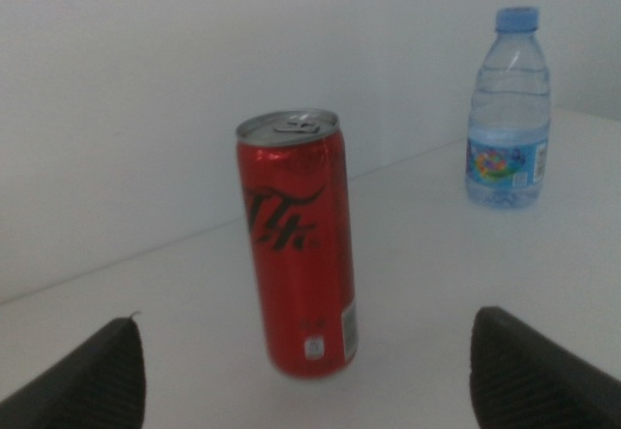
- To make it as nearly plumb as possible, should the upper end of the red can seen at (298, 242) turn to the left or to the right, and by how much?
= Turn it 1 degree right
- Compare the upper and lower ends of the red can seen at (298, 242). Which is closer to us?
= Upper
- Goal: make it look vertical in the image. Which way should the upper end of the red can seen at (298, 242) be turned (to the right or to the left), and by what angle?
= Turn it 7 degrees right
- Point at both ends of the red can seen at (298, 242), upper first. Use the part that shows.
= (281, 111) and (315, 377)
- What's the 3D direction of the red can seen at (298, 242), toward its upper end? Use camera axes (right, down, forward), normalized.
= (-0.09, -0.85, -0.52)
